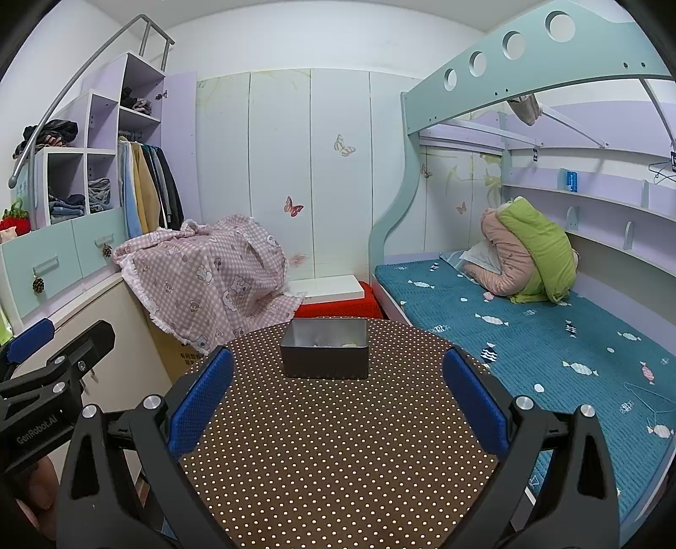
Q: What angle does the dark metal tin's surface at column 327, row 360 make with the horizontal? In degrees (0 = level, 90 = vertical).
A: 89°
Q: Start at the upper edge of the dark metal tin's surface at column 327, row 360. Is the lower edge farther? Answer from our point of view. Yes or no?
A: Yes
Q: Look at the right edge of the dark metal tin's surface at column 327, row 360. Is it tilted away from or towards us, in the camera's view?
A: Towards us
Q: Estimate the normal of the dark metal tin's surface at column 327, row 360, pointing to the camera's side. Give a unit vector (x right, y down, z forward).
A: x=-0.08, y=0.33, z=-0.94
